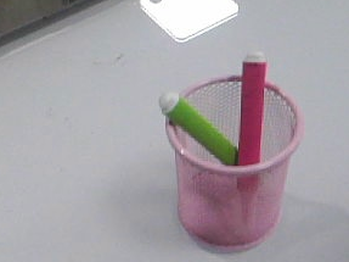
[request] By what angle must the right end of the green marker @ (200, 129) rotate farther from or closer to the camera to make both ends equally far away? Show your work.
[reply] Ends: right (238, 161); left (161, 95)
Axis, left to right (right, down, forward): x=0.60, y=0.48, z=0.64
Result: Turn it closer to the camera by 42°
